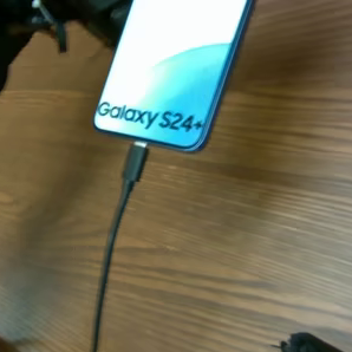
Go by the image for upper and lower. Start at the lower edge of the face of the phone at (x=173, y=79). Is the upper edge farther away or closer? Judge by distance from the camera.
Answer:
farther away
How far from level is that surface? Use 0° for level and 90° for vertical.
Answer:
6 deg
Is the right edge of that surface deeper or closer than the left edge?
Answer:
closer
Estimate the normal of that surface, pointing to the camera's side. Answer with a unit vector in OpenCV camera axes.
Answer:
(-0.42, -0.21, -0.88)
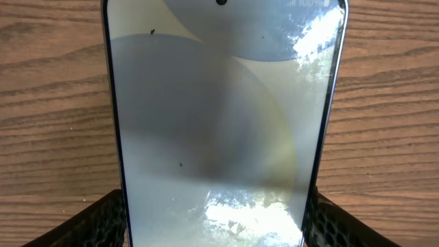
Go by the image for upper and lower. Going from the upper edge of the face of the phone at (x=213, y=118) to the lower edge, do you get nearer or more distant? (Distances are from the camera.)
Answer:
more distant
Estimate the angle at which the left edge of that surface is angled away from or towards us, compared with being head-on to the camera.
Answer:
4 deg away
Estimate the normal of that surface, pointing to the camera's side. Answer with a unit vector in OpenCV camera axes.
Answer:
(-0.04, 0.30, -0.95)
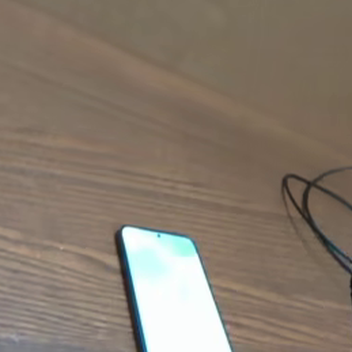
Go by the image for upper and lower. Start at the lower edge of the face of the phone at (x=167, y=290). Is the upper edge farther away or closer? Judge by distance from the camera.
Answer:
farther away
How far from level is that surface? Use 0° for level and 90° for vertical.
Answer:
2 deg
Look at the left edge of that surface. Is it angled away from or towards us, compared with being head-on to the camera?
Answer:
towards
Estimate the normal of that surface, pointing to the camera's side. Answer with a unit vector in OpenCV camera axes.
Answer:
(0.54, -0.65, -0.54)
